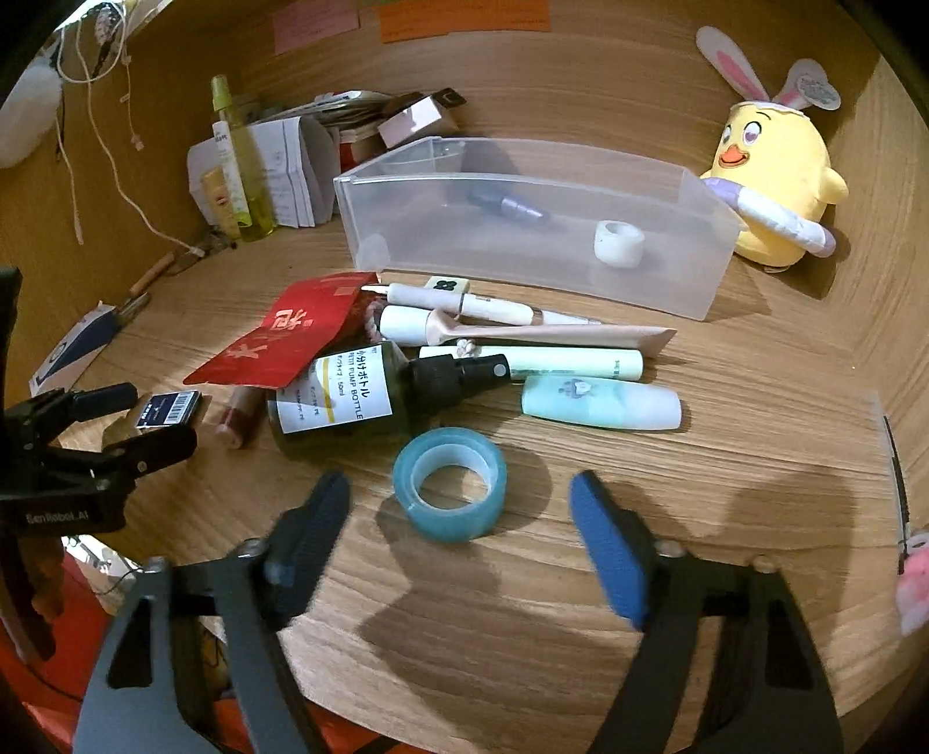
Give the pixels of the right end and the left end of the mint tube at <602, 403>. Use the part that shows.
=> <683, 415> and <521, 392>
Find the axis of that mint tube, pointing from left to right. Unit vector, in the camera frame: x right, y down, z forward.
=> (0.97, 0.13, -0.20)
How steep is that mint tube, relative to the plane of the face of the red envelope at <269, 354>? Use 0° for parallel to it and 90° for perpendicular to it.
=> 0°
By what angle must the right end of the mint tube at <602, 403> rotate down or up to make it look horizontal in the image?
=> turn it 8° up
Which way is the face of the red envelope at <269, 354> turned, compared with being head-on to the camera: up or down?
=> up
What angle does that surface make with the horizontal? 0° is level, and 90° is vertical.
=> 19°
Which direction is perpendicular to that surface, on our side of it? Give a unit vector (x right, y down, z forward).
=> (0.02, -0.89, -0.46)
